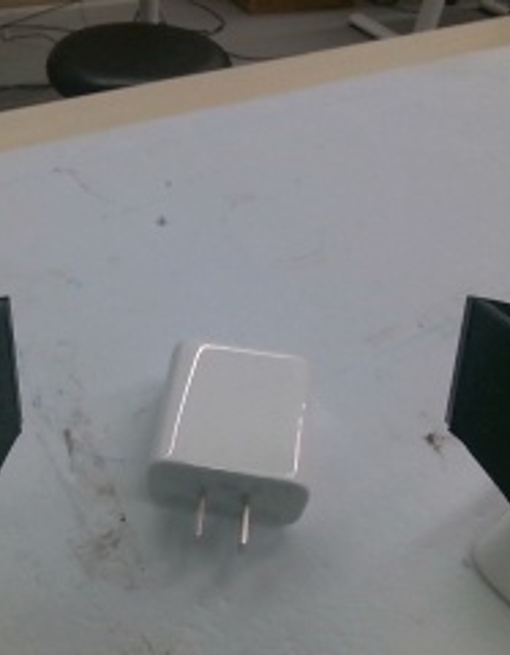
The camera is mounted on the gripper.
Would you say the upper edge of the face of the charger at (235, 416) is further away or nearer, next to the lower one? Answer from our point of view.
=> Further away.
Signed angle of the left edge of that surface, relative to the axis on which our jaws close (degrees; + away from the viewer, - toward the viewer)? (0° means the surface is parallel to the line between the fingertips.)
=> -5
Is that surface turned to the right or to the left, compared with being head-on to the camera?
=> Right.
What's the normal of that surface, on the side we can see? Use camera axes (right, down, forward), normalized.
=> x=0.17, y=-0.69, z=-0.70
